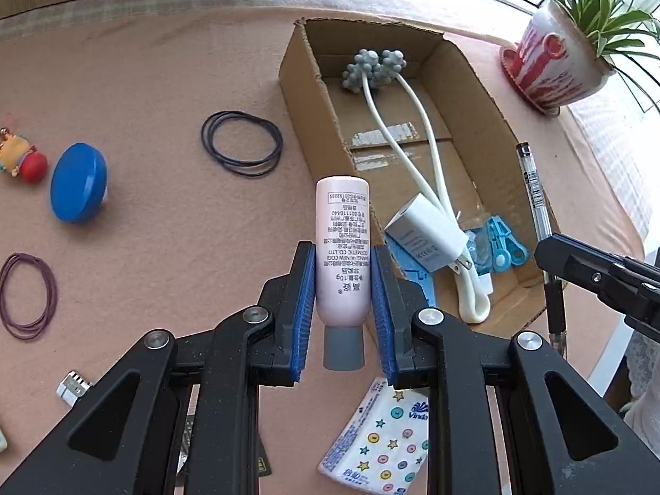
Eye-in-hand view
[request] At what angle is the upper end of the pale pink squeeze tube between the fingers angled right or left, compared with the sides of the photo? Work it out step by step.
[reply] Ends: upper (343,175); lower (343,371)
Result: 0°
